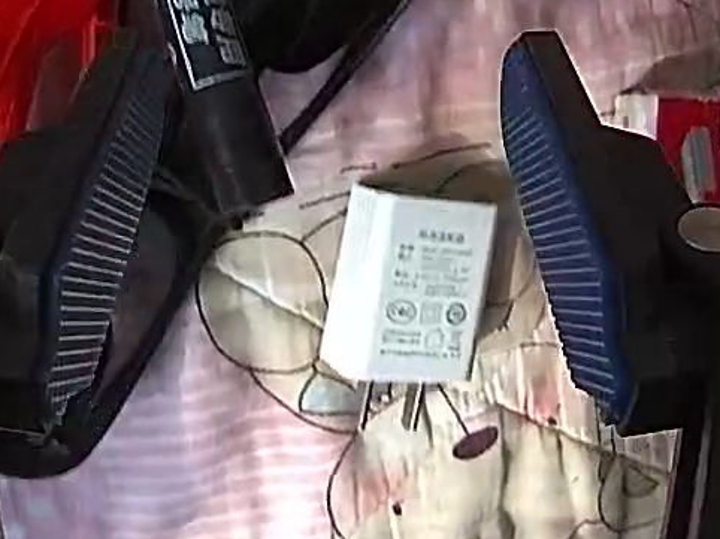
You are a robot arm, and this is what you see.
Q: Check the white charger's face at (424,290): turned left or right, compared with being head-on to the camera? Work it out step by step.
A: Normal (right, down, forward): (0.34, 0.19, -0.92)
Result: right
